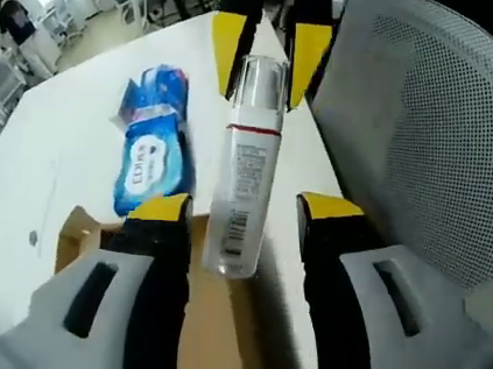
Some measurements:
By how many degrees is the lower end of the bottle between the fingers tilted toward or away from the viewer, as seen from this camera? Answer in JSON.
{"direction": "none", "degrees": 0}

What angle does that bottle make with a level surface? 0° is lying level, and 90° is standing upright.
25°

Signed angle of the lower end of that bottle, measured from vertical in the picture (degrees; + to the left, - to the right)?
8

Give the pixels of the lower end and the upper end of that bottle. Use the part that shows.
<230, 278> and <262, 56>

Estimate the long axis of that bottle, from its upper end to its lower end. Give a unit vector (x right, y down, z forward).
(-0.14, 0.99, 0.06)

